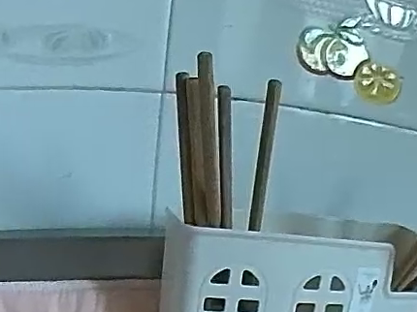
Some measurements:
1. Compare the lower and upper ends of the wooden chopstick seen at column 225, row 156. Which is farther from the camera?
the lower end
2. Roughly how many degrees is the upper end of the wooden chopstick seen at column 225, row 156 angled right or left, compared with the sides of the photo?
1° left
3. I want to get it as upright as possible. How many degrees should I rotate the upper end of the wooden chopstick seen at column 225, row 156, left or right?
turn it 7° right
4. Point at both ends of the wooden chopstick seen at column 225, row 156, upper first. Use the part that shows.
column 224, row 85 and column 226, row 228
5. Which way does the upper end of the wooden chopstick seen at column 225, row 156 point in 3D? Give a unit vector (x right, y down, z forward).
x=-0.03, y=-0.86, z=-0.51
